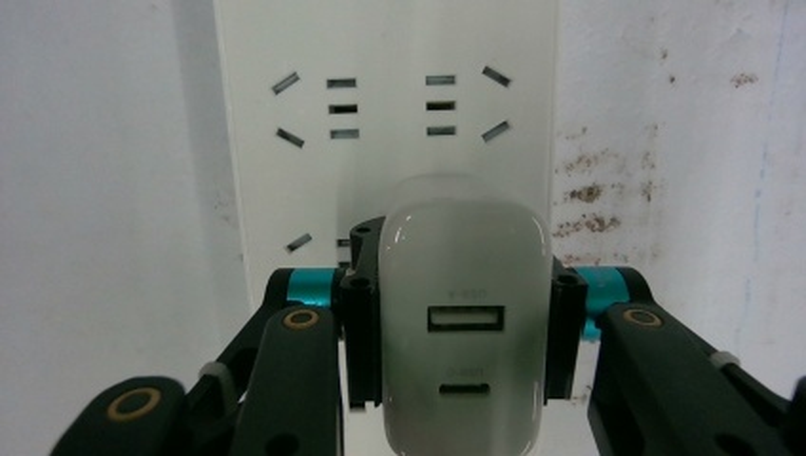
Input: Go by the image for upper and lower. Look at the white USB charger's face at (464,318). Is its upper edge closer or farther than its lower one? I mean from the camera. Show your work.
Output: Normal (right, down, forward): (-0.02, 0.18, -0.98)
Result: closer
